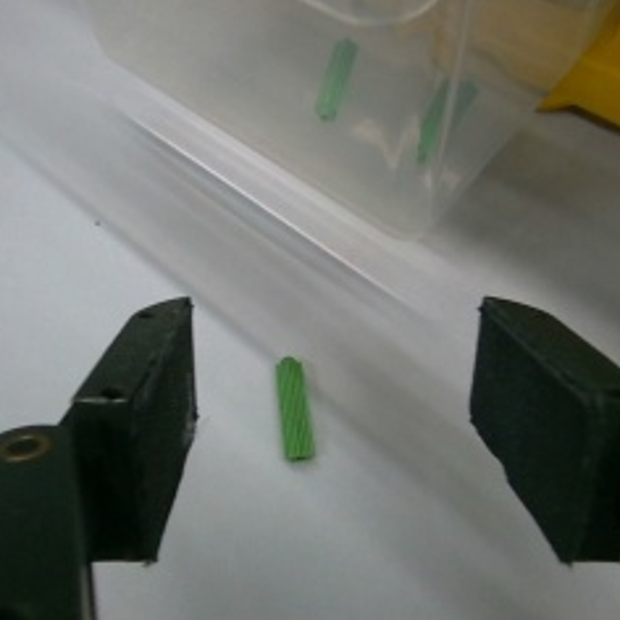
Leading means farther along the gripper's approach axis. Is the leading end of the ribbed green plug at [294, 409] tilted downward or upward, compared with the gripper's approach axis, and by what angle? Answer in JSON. {"direction": "up", "degrees": 44}
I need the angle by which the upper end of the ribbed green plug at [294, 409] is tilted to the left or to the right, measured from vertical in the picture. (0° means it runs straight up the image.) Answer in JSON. {"direction": "left", "degrees": 7}
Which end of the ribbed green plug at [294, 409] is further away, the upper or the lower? Upper
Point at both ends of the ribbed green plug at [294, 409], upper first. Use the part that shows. [287, 357] and [300, 461]
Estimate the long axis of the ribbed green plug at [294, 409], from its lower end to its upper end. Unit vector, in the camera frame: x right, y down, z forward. [-0.14, -0.88, 0.45]
